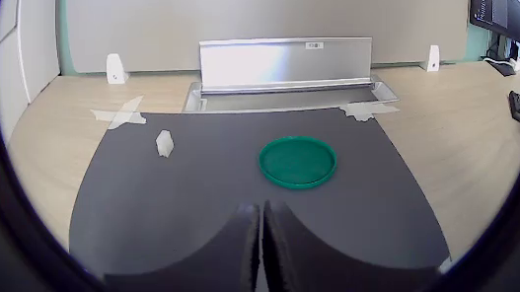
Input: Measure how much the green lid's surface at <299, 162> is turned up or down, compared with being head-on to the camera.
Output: Up by 47°.
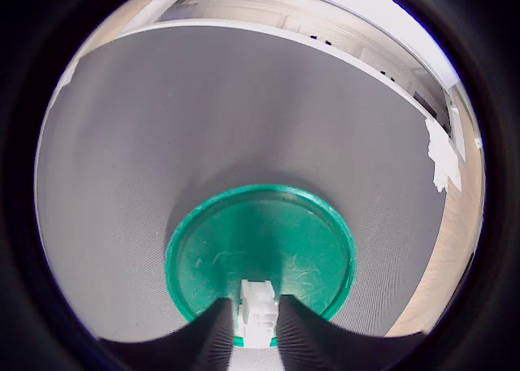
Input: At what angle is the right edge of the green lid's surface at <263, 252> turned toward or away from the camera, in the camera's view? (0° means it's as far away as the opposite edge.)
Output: Away from the camera by 6°.
